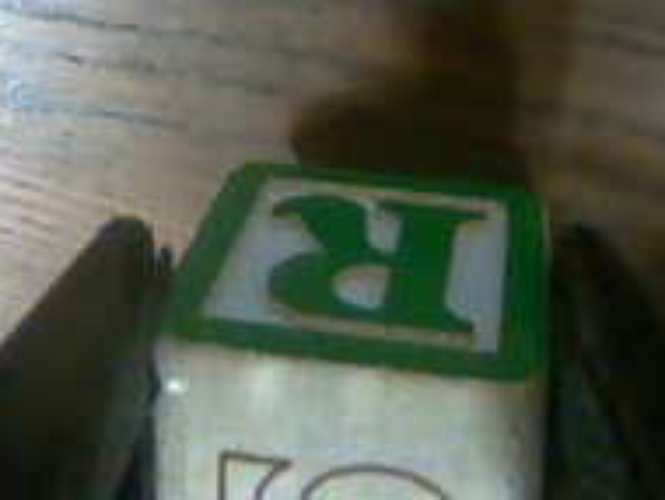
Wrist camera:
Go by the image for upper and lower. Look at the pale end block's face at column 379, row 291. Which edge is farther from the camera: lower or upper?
Upper
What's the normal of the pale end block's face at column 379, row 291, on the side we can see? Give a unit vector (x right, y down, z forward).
x=0.02, y=-0.83, z=-0.56
